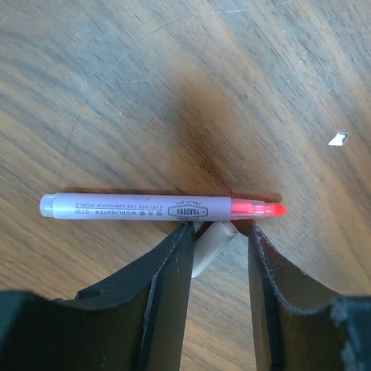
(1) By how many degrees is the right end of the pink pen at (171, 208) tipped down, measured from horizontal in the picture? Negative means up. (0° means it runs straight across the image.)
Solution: 1
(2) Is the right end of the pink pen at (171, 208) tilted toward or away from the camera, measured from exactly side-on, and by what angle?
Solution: Toward by 7°.
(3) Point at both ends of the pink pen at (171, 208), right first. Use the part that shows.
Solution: (285, 210) and (39, 206)
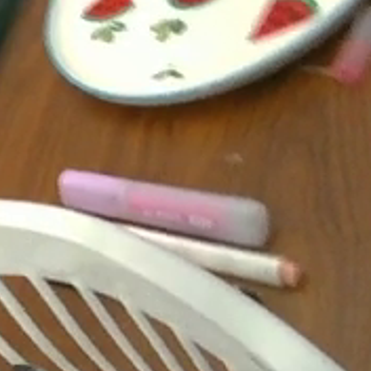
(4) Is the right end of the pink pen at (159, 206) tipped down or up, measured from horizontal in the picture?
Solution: Down.
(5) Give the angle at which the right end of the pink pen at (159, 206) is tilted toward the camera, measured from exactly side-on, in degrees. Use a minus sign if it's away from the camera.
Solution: 31
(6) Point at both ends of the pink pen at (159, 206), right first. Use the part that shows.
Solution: (270, 229) and (57, 186)
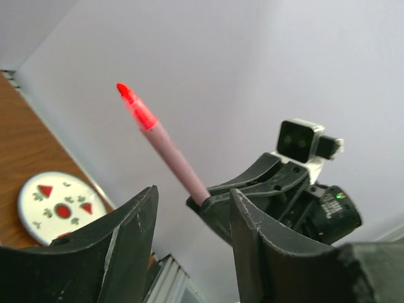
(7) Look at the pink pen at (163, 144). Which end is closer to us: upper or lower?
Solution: Upper.
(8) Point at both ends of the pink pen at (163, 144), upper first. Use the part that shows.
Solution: (118, 82) and (205, 201)
